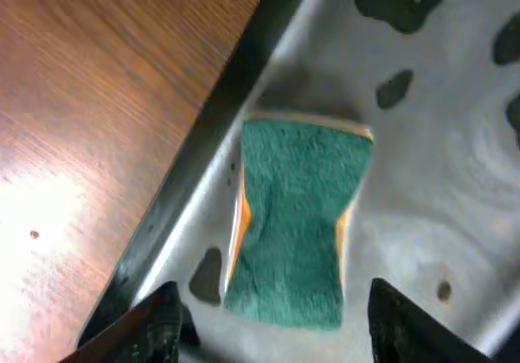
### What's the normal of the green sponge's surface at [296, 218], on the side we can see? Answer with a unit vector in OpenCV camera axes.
(-0.13, 0.10, -0.99)

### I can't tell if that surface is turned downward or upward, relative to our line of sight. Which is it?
Downward.

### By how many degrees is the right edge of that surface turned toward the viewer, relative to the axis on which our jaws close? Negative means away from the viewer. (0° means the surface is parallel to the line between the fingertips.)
5

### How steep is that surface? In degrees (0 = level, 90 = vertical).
2°.

